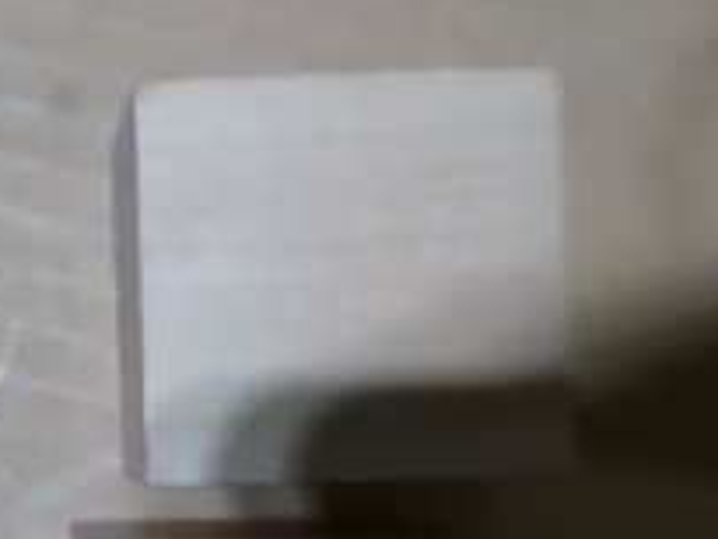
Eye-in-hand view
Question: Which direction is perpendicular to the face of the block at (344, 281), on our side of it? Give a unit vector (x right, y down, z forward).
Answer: (0.18, -0.10, -0.98)

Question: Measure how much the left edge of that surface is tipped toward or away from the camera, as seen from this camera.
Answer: 10° toward

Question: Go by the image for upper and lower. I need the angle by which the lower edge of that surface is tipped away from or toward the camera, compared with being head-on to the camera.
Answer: 5° toward

